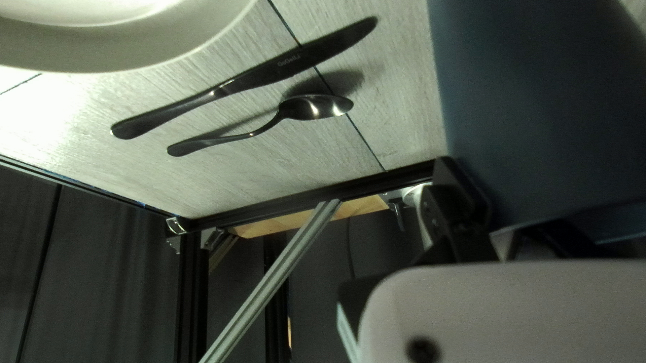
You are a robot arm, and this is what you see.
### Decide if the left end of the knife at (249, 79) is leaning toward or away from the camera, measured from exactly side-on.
away from the camera

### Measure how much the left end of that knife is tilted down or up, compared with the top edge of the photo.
down by 22°

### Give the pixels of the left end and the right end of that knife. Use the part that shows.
(113, 135) and (379, 27)

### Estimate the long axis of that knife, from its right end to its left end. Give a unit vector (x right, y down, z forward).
[-0.91, 0.24, 0.34]

